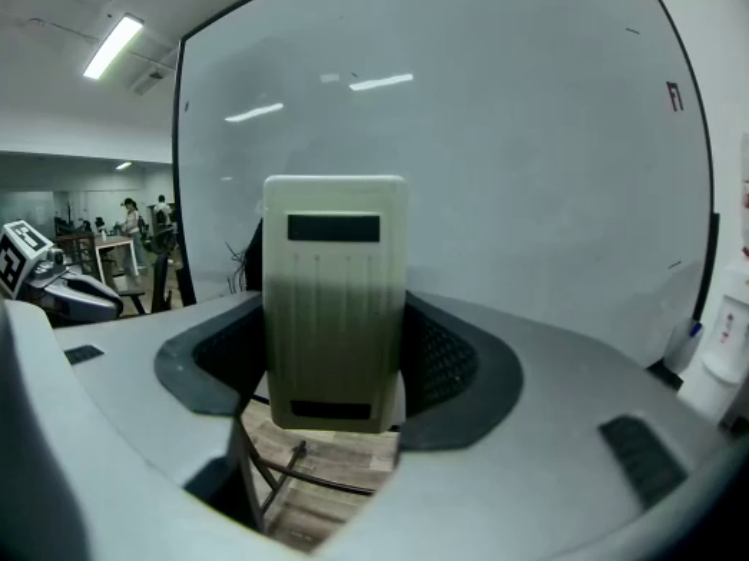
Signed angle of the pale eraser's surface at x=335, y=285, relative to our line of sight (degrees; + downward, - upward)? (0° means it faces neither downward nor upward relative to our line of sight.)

20

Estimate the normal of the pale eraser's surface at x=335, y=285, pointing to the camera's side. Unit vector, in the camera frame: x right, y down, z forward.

[0.14, 0.31, -0.94]

